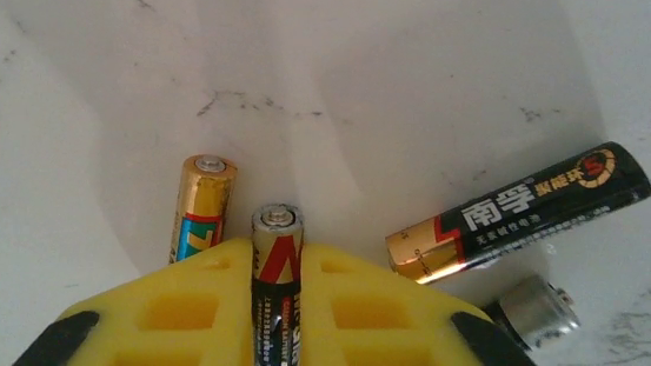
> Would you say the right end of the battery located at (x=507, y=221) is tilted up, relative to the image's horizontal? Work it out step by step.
Ends: right (x=641, y=167); left (x=391, y=268)
Result: yep
